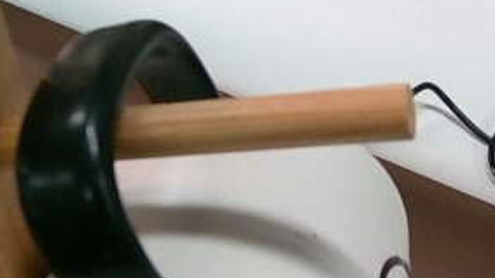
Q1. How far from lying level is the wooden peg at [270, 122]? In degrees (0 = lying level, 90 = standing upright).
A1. 24°

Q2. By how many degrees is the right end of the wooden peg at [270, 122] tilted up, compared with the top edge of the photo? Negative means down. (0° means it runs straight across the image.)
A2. 4

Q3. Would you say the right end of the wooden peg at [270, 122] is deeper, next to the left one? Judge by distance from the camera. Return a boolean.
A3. false

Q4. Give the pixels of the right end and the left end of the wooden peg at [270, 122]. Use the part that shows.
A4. [413, 113] and [115, 133]

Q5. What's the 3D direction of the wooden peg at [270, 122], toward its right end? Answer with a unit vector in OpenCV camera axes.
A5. x=0.89, y=-0.06, z=-0.46

